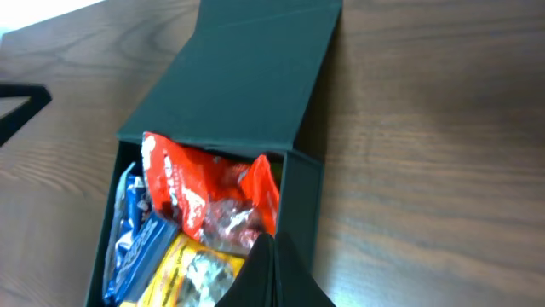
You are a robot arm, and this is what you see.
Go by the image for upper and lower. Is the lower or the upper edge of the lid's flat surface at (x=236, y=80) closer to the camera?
the lower edge

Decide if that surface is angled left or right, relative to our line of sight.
left

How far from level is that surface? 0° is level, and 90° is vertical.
27°

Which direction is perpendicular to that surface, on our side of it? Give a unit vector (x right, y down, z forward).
(-0.33, -0.60, -0.73)

